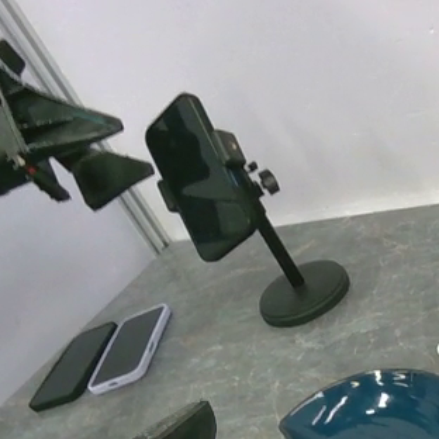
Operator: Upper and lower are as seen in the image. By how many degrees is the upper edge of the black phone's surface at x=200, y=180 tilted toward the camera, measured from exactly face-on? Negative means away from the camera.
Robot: 1
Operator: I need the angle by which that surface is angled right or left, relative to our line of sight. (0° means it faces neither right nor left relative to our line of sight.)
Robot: Left by 44 degrees.
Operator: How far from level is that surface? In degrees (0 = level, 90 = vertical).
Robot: 61 degrees.
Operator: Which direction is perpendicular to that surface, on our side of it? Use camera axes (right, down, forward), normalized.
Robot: x=-0.67, y=0.07, z=-0.74
